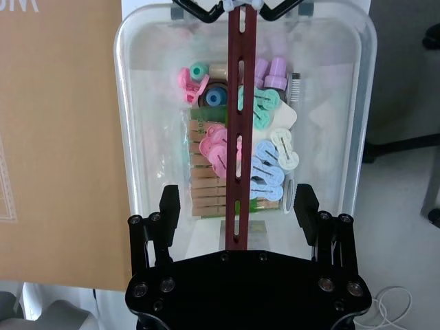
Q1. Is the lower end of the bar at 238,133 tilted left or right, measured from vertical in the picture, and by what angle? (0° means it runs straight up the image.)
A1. left by 2 deg

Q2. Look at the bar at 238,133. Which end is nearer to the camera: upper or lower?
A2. upper

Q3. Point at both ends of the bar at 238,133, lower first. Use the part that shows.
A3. 235,250 and 242,5

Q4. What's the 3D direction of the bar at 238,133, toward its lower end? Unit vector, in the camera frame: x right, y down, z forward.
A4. [0.00, 0.93, 0.36]

